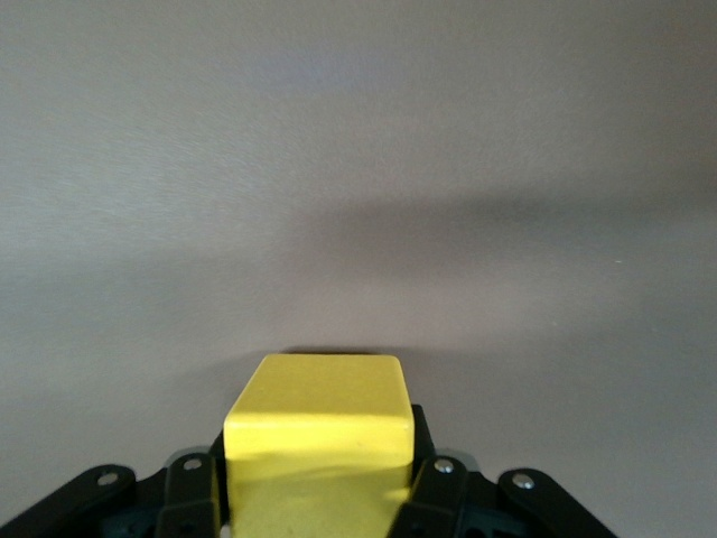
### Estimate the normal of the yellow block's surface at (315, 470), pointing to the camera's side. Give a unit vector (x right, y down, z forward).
(0.00, 0.13, -0.99)

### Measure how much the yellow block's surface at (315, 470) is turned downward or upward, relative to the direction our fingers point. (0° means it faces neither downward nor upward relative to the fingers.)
1 deg downward

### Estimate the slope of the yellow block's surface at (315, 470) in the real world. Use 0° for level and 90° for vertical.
1 deg

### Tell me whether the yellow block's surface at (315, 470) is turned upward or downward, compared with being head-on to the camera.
Downward

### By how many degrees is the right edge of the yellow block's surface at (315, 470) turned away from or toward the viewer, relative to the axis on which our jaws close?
0 deg

